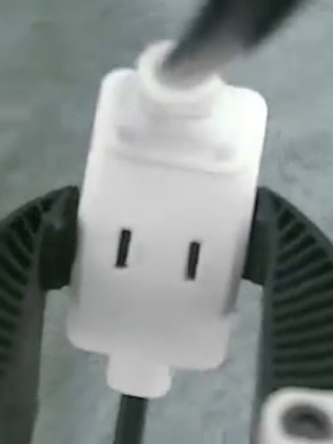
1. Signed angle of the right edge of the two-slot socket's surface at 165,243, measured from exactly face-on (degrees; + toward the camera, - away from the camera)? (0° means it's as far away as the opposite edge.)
6
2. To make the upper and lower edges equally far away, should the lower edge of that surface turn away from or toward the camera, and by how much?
turn it 12° toward the camera
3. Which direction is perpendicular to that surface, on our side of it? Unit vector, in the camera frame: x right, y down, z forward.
[-0.11, 0.18, -0.98]
